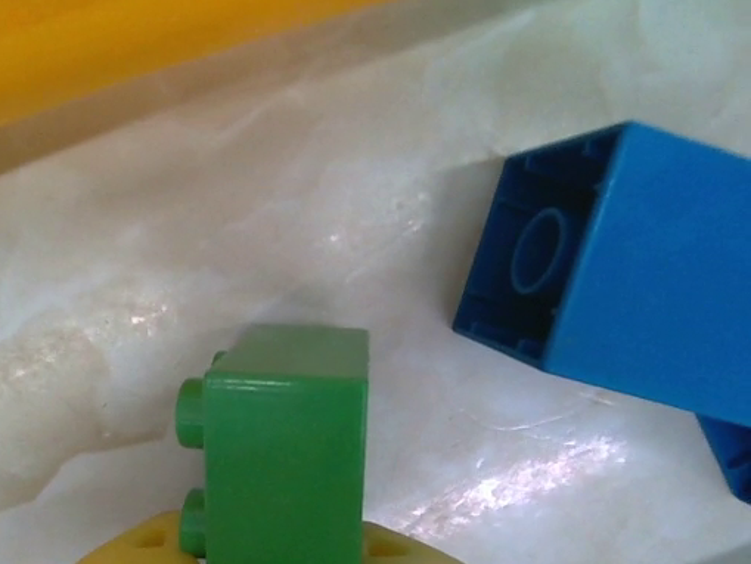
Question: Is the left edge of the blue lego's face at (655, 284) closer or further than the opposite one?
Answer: closer

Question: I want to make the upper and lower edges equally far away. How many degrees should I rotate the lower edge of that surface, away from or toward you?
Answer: turn it toward me by 7°

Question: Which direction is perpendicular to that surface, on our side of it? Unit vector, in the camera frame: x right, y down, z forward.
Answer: [0.23, 0.07, -0.97]

